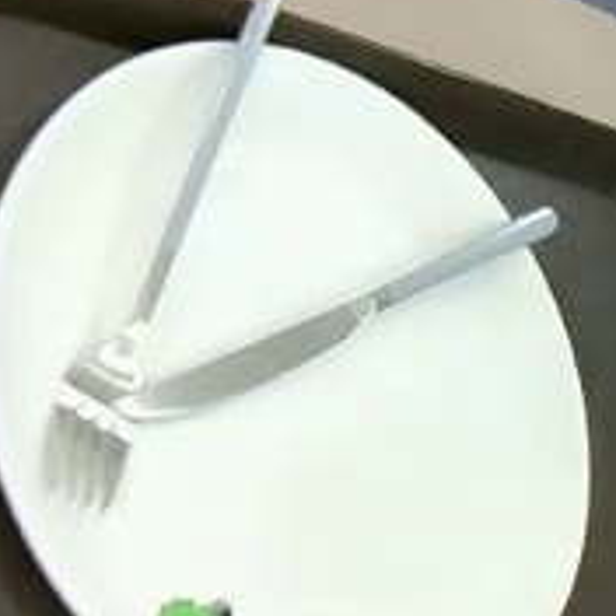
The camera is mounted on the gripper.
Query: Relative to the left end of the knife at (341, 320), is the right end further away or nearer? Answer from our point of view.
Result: Further away.
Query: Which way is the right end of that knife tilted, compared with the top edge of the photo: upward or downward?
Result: Up.
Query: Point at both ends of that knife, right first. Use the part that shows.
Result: (556, 214) and (127, 428)
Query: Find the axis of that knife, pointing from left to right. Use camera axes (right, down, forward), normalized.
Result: [0.73, -0.35, 0.58]
